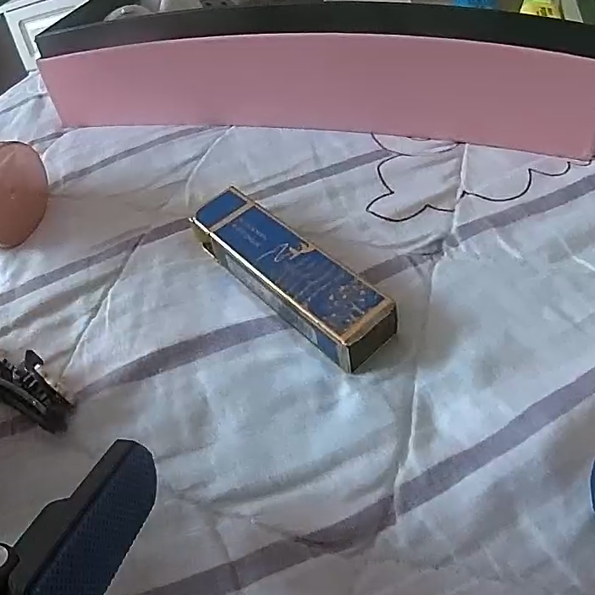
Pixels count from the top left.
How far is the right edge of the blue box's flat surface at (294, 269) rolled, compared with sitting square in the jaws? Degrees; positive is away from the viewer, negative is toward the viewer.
-4
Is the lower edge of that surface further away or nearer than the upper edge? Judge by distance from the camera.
Nearer.
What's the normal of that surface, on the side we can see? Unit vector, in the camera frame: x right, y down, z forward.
x=-0.17, y=-0.62, z=-0.76
